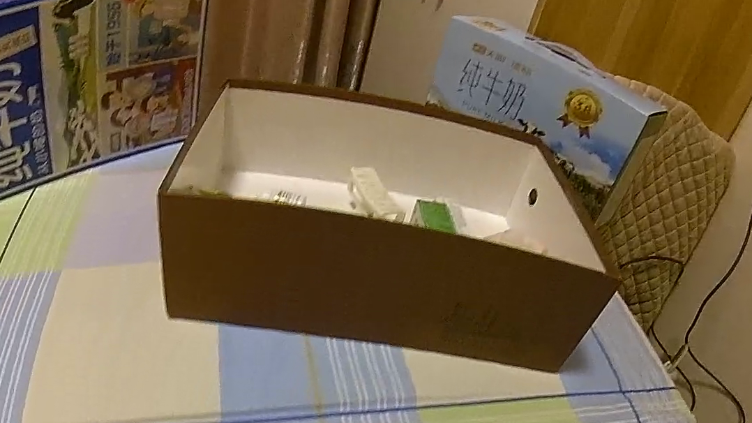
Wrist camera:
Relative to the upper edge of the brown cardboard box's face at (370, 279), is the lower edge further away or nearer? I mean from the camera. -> further away
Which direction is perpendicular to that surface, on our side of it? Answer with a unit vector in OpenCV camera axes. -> (0.03, 0.55, -0.83)
